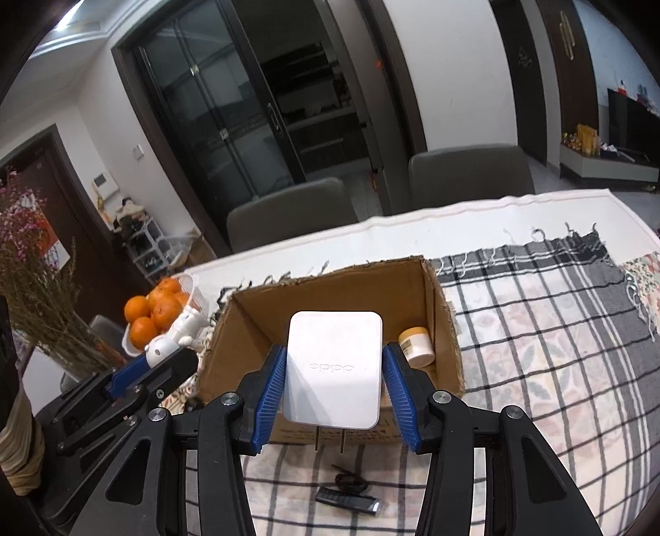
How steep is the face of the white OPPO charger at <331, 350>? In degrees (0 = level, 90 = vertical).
19°
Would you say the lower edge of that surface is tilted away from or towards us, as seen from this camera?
towards
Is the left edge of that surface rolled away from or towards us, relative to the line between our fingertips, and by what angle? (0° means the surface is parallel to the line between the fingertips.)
8° away
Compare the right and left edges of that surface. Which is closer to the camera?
right
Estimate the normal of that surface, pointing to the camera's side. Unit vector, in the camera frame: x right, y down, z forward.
x=-0.14, y=-0.56, z=-0.81
